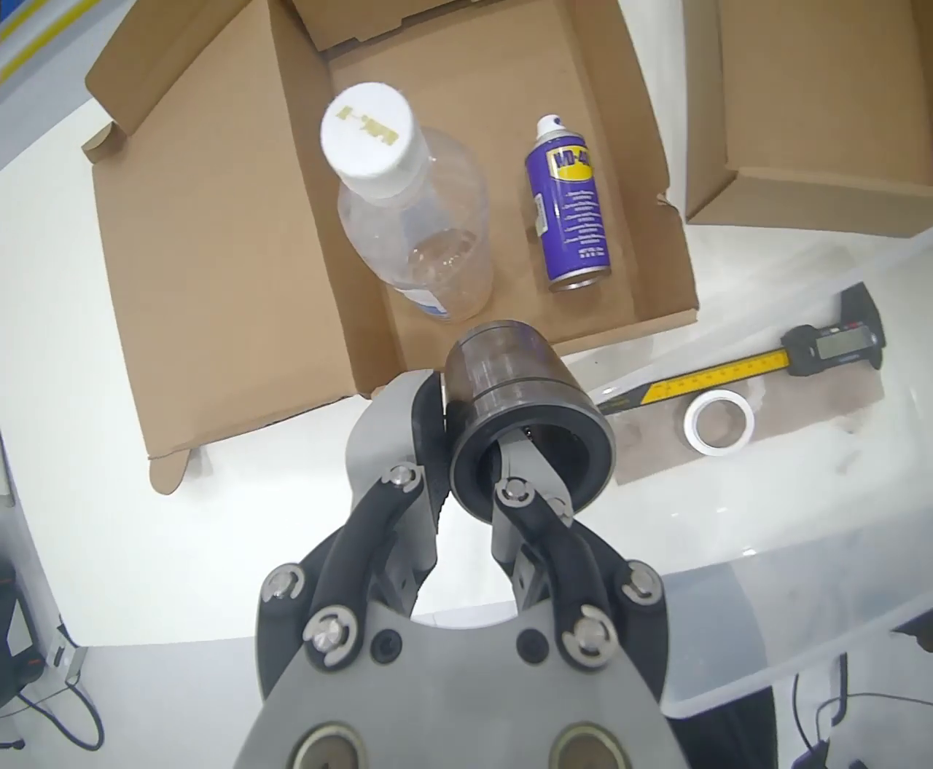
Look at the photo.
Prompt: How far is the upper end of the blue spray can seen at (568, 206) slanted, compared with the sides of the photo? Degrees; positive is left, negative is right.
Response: 11

